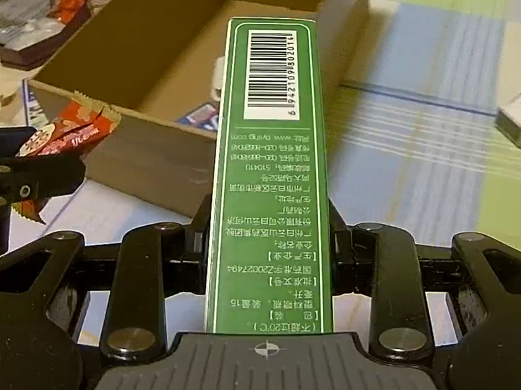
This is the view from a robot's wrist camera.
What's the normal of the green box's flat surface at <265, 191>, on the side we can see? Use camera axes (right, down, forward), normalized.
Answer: (-0.02, -0.44, -0.90)
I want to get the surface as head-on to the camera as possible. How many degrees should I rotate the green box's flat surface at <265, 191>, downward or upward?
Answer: Turn it downward by 27 degrees
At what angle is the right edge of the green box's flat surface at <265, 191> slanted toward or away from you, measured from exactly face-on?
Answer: Toward me by 1 degree
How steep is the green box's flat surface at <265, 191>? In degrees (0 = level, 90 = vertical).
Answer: 10 degrees
